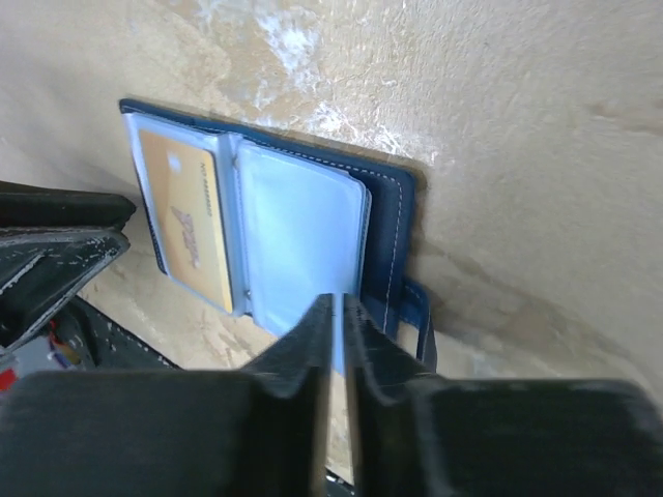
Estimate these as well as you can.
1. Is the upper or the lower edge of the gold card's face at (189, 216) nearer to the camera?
upper
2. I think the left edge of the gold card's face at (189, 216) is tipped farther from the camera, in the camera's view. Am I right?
yep
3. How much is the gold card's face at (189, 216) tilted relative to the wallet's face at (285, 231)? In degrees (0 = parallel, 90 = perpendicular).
4 degrees
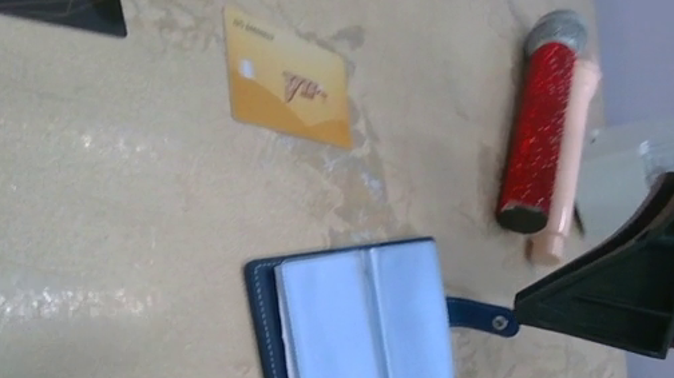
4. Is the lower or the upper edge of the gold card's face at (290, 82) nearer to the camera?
lower
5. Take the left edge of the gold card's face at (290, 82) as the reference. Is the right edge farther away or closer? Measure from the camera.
farther away
